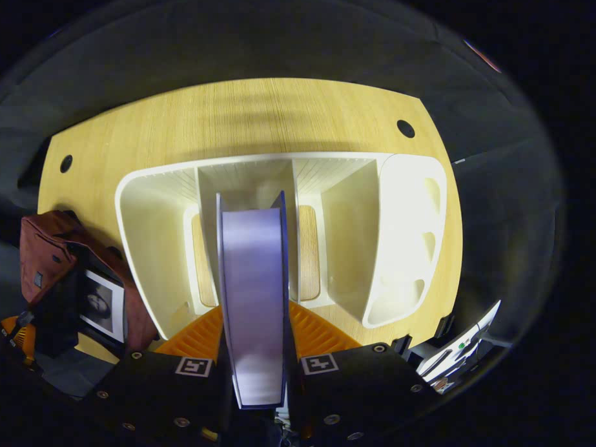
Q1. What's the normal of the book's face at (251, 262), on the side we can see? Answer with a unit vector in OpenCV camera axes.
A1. x=0.20, y=-0.06, z=-0.98

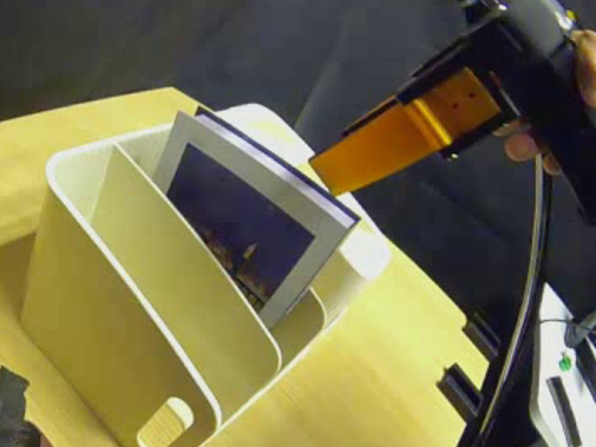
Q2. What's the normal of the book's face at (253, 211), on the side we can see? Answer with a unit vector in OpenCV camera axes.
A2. x=-0.46, y=0.24, z=-0.85

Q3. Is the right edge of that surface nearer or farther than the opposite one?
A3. Nearer.

